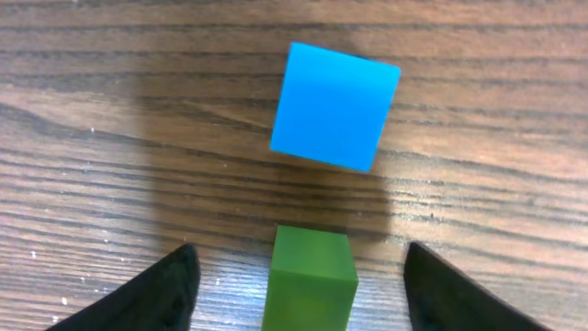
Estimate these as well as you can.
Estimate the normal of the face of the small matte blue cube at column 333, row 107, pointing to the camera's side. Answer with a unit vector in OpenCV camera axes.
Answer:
x=-0.03, y=0.27, z=-0.96
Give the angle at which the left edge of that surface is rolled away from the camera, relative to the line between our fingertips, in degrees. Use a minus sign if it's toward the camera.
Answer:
1
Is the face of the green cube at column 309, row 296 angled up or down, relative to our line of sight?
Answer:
down
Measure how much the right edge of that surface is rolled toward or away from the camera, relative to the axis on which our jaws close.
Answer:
toward by 1 degree
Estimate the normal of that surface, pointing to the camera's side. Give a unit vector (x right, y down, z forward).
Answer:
x=-0.03, y=0.28, z=-0.96
